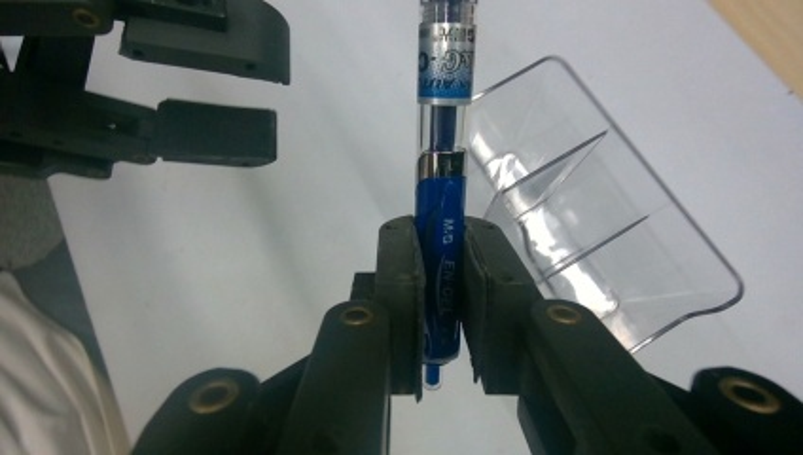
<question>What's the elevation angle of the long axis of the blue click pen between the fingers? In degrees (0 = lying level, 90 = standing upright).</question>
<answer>28°</answer>
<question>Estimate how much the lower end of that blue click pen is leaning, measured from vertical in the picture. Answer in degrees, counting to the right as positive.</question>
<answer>-1</answer>
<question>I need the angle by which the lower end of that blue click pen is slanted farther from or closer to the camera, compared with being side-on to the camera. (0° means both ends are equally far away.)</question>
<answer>13° farther</answer>
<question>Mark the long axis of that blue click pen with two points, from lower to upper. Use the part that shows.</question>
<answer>x=439, y=388 and x=443, y=0</answer>
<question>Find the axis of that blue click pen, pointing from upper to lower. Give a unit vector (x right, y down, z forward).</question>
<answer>(0.01, 0.97, 0.25)</answer>
